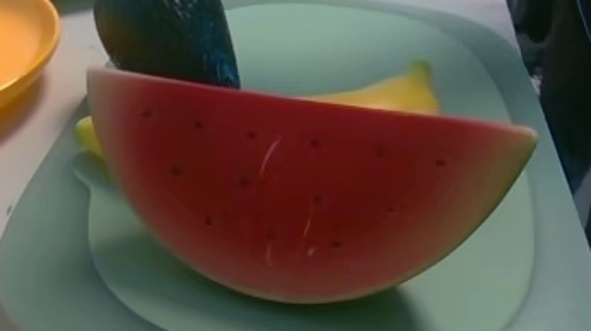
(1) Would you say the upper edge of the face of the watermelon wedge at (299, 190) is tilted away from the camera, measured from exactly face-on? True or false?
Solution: false
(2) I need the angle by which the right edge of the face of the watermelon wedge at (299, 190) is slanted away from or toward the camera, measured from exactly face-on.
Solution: 13° toward
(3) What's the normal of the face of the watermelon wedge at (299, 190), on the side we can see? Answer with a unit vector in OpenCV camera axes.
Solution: [-0.23, 0.13, -0.96]
